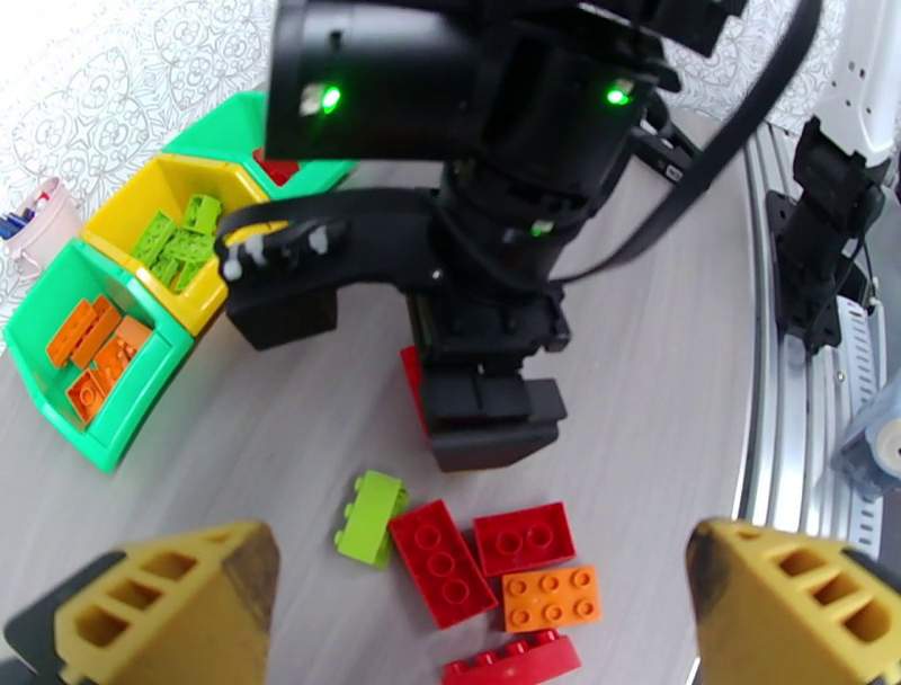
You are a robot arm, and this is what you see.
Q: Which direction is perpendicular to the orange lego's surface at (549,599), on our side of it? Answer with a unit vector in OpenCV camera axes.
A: x=-0.07, y=-0.53, z=-0.84
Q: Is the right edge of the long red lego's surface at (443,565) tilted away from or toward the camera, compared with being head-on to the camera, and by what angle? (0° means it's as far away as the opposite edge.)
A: toward by 7 degrees
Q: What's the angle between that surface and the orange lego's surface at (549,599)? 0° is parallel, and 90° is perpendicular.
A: 2 degrees
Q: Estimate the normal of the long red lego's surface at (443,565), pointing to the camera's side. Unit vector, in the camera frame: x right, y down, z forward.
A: x=-0.09, y=-0.55, z=-0.83
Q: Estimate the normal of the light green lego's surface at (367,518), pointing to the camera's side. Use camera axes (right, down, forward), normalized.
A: x=-0.03, y=-0.55, z=-0.83
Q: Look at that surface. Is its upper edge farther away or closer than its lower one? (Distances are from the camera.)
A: farther away
